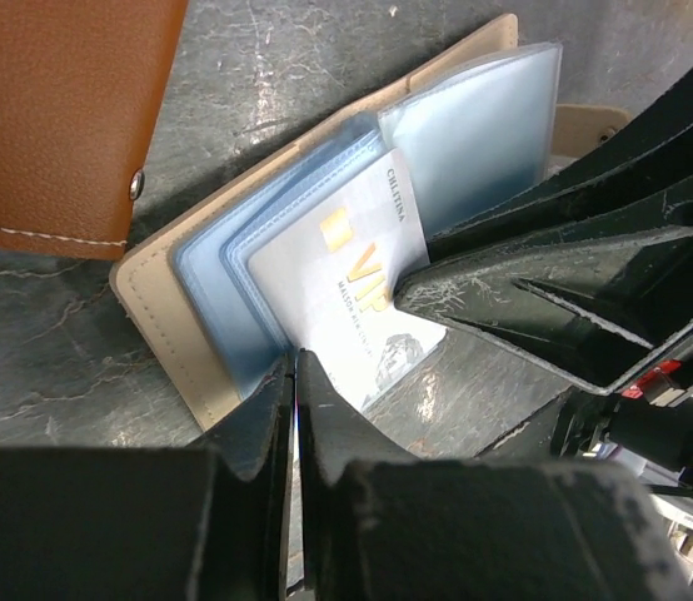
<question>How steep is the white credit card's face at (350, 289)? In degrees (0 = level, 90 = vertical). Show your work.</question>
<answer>Normal (right, down, forward): (0.62, 0.38, -0.69)
Up: (0.69, 0.34, -0.64)
Result: 5 deg</answer>
